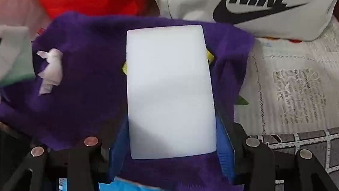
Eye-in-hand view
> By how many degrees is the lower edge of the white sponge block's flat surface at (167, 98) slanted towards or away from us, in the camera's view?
2° away from us
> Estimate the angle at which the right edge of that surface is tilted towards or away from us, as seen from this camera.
2° towards us
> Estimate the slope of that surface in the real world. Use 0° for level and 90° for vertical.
30°
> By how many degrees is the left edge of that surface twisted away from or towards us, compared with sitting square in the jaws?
0°
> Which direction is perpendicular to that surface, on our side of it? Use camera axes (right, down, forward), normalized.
(-0.02, 0.02, -1.00)
